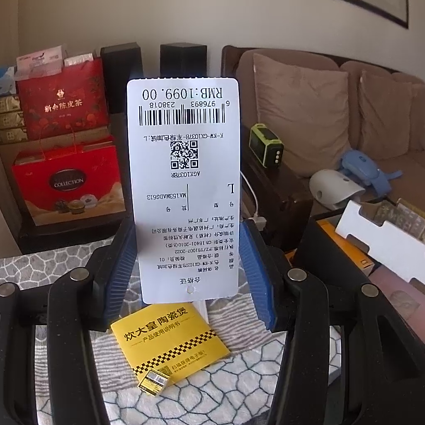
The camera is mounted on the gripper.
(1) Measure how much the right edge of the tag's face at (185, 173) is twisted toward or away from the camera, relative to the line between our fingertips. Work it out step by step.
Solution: Normal (right, down, forward): (0.20, 0.30, -0.93)
Line between the fingertips: (0.99, -0.01, 0.11)
Result: away by 6°
